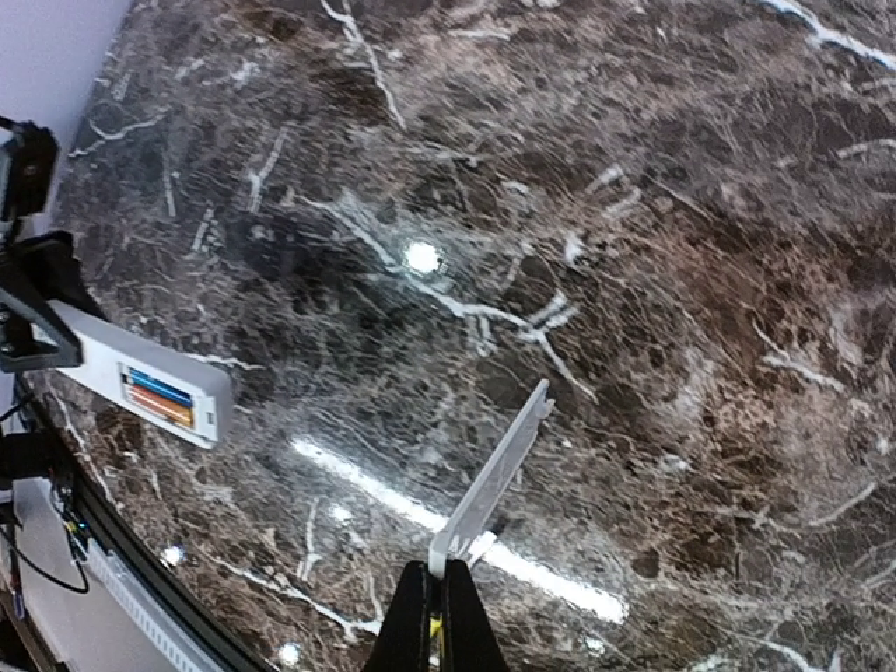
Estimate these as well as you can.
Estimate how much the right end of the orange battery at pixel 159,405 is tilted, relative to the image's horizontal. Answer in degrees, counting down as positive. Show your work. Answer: Ends: right 194,421; left 125,388
Result: 25
